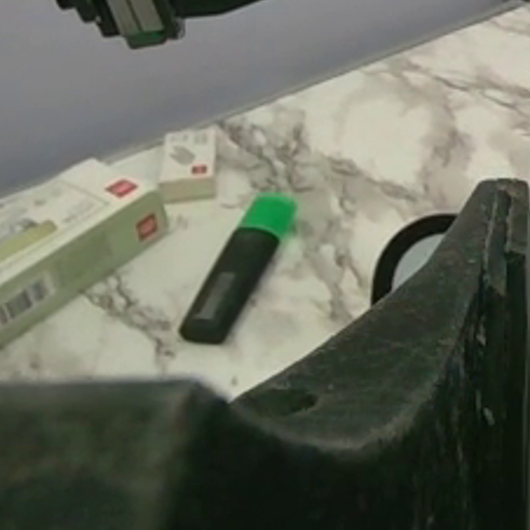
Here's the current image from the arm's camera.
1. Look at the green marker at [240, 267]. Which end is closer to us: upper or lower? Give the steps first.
Ends: upper [282, 193]; lower [196, 344]
Axis, lower to upper (right, down, forward): [0.34, -0.67, 0.66]
Result: The lower end.
